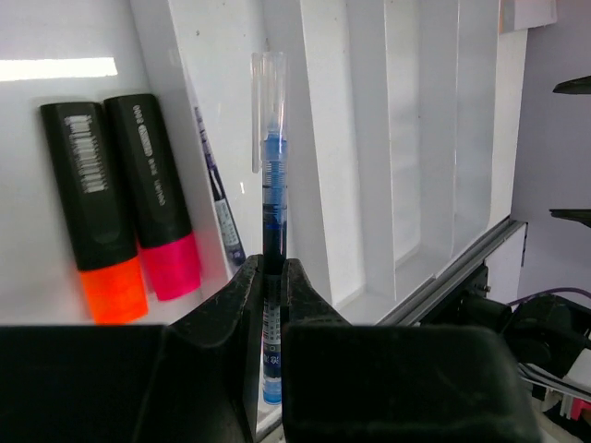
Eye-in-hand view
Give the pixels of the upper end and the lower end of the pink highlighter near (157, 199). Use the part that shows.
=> (134, 94) and (179, 297)
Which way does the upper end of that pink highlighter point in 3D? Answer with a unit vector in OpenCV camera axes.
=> [-0.11, -0.95, -0.28]
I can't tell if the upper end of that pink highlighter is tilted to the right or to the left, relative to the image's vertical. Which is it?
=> To the left.
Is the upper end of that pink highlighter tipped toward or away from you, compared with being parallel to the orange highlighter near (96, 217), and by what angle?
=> 0 degrees.
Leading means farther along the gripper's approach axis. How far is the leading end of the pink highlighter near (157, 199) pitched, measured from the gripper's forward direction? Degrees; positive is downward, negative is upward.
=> -56
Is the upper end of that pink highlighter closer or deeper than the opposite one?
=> Closer.
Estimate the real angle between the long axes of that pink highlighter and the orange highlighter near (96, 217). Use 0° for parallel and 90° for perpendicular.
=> 0 degrees.
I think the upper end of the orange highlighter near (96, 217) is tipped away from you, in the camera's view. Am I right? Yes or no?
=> No.
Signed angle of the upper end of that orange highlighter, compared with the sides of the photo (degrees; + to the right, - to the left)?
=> -15
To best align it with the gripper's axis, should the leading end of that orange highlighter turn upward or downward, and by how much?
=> Turn it downward by 56 degrees.
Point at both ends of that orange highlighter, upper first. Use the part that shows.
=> (66, 102) and (125, 323)
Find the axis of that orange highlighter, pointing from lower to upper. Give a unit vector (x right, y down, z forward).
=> [-0.10, -0.96, -0.28]
